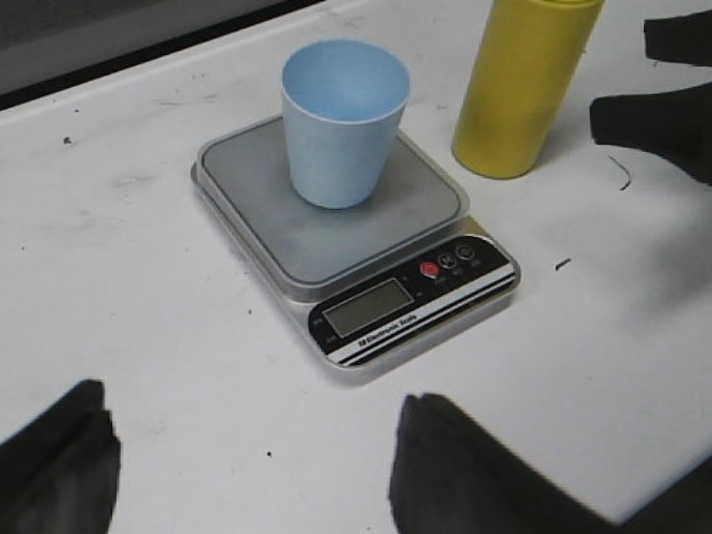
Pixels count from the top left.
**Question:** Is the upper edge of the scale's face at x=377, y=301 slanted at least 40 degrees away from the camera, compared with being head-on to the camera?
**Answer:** Nope.

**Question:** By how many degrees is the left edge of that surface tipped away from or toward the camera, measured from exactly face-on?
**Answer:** Toward by 14 degrees.

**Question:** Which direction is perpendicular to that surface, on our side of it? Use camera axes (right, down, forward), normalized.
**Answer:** [0.18, -0.54, -0.82]

